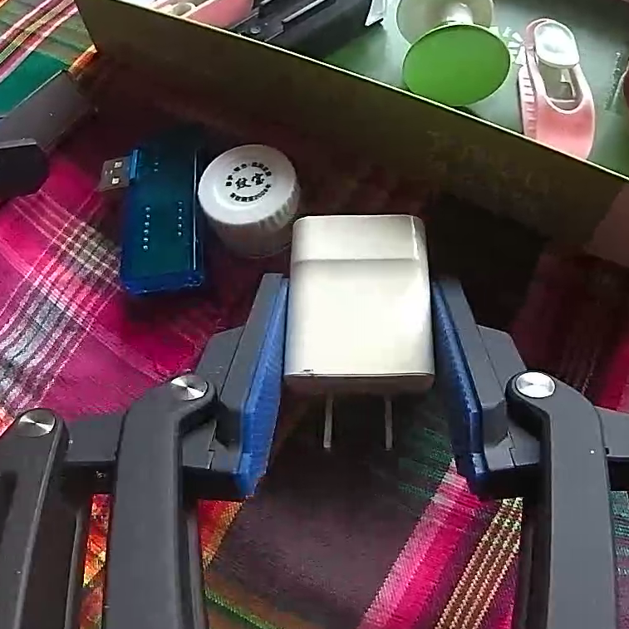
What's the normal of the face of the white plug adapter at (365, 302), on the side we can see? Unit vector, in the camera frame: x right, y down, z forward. [-0.11, -0.30, -0.95]
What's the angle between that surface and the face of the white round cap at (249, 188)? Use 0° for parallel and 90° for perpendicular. 6°
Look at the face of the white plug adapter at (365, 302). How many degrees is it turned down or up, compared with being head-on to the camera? 19° up
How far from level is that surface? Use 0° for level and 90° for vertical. 4°
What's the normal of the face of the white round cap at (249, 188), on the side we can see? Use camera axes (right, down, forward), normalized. [-0.13, -0.39, -0.91]
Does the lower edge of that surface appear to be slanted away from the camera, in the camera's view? no
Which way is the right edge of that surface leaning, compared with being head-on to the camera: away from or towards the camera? towards the camera
